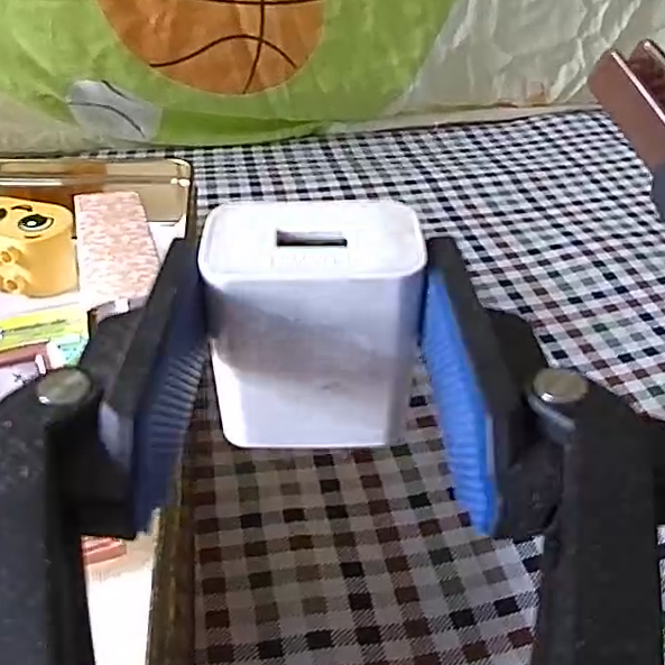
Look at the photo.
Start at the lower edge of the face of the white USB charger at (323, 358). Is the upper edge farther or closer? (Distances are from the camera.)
Closer
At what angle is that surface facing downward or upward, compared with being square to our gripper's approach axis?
6° down
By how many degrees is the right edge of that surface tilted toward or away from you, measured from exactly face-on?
3° away
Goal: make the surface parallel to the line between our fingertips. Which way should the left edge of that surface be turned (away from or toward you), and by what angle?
Turn it 1° away from me
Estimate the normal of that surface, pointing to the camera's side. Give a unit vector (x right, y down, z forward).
[0.05, 0.68, -0.73]
